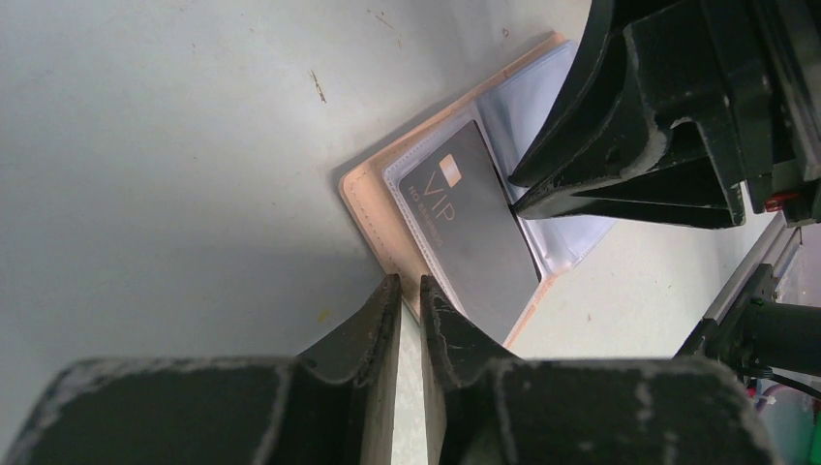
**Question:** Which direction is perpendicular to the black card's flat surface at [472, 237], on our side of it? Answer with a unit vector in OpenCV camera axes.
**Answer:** [0.64, -0.02, -0.76]

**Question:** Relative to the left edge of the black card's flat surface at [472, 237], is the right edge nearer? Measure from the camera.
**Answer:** no

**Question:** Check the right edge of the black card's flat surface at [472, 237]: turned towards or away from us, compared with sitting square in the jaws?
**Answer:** away

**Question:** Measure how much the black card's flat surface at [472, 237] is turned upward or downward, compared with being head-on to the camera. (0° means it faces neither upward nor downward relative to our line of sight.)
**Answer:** up by 1 deg

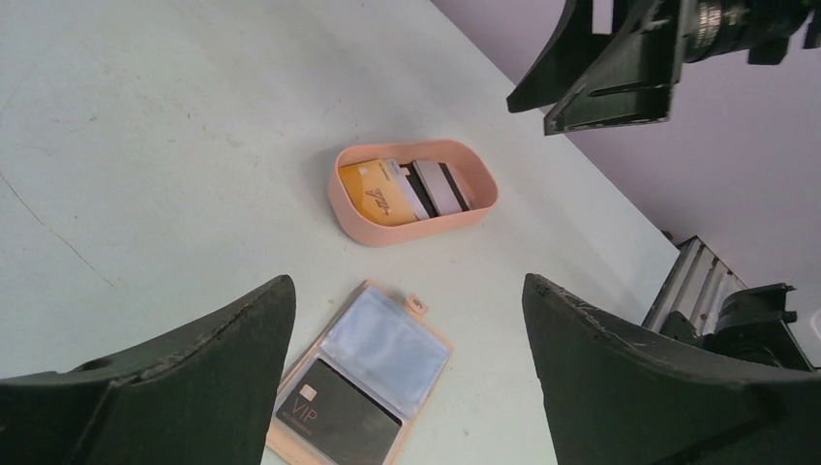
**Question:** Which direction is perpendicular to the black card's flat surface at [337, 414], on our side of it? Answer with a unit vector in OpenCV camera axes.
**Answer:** [0.43, -0.53, -0.73]

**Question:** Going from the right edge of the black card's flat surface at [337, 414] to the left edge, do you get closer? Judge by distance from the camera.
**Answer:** yes

